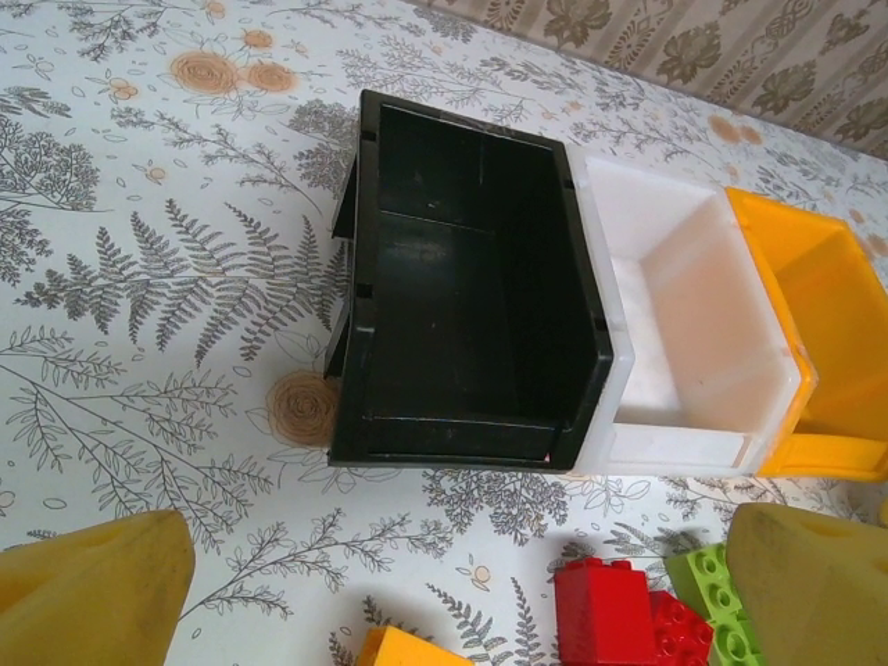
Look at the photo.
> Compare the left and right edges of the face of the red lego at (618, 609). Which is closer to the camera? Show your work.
Normal (right, down, forward): (0.31, -0.50, -0.81)
Result: the left edge
